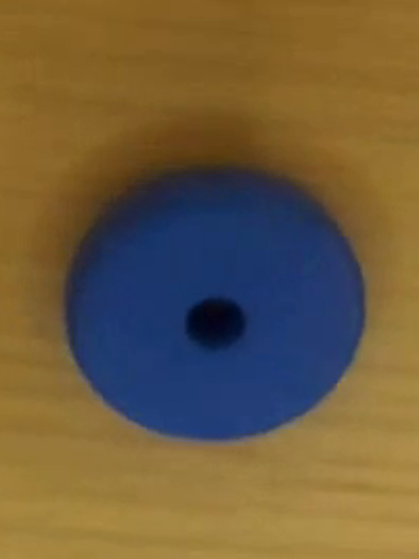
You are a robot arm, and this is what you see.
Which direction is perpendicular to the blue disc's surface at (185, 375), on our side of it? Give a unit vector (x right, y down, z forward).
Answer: [0.08, 0.46, -0.88]
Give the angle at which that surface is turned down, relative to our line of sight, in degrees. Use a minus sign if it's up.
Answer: 31
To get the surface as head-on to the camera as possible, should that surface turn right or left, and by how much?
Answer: Turn it left by 4 degrees
